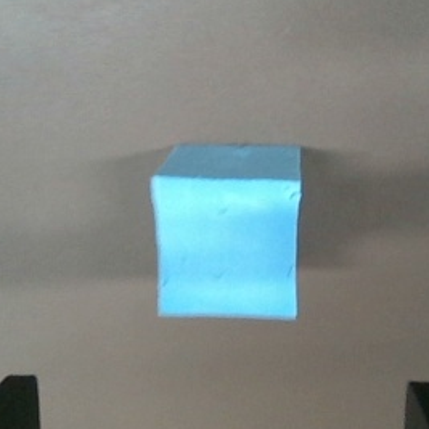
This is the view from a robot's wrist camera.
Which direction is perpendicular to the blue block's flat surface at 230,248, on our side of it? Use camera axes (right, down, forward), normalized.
x=-0.12, y=0.28, z=-0.95
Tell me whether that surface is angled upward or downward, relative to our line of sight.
Down.
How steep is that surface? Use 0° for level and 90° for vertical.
2 degrees.
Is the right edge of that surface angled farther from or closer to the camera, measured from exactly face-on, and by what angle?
6 degrees closer.
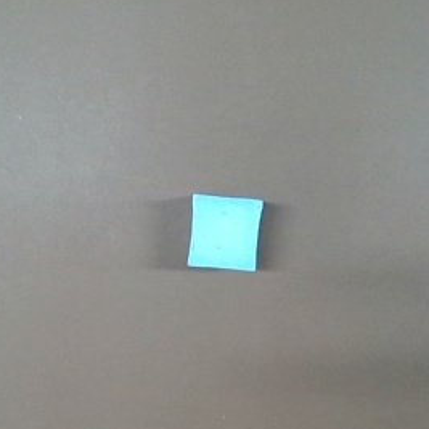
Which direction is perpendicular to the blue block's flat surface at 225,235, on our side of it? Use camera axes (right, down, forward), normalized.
x=0.21, y=0.20, z=-0.96
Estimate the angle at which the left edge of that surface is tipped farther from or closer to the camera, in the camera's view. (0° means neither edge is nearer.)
13 degrees closer.
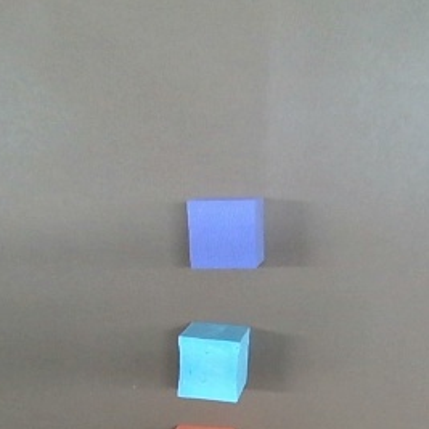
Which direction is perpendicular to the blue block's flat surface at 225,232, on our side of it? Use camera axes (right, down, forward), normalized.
x=-0.20, y=0.10, z=-0.97
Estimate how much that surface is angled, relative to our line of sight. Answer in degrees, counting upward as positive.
-8
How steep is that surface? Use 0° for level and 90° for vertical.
1 degree.
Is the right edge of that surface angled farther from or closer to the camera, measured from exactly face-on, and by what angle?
11 degrees closer.
